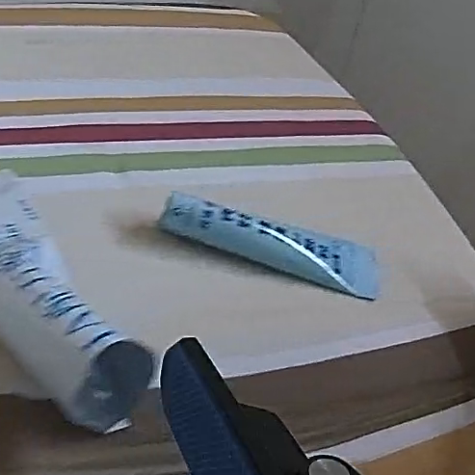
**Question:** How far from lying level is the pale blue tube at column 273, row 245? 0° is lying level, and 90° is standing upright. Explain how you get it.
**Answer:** Ends: left column 161, row 210; right column 382, row 281
Axis, right to left (right, down, forward): (-0.91, -0.28, -0.31)
Up: (0.29, -0.68, -0.67)
Result: 8 degrees

